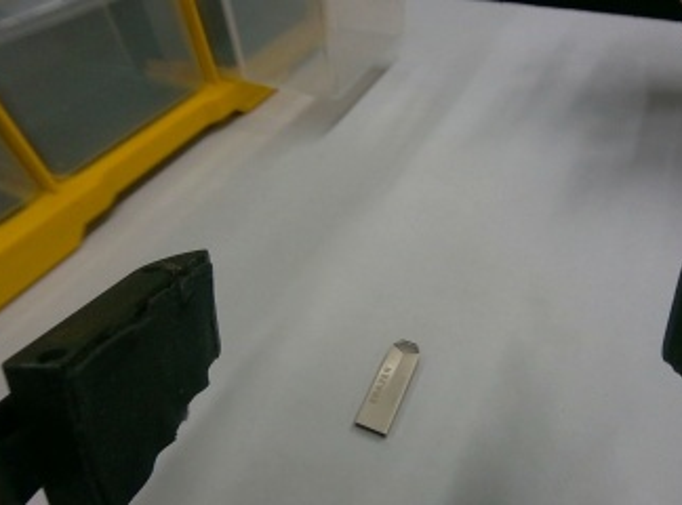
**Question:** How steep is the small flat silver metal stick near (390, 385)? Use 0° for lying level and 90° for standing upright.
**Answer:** 3°

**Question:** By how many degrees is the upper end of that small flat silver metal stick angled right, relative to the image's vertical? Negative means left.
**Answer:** 26

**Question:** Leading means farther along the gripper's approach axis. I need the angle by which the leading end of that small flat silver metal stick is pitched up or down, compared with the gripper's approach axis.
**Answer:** 27° up

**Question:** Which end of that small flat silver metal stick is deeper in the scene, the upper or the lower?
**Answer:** upper

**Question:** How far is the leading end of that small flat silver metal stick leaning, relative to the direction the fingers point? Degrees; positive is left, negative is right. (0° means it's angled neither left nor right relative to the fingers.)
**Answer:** -25

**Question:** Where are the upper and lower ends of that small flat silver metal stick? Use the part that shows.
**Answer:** (411, 341) and (367, 432)

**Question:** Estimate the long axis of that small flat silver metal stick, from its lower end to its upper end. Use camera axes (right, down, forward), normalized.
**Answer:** x=0.47, y=-0.64, z=0.60

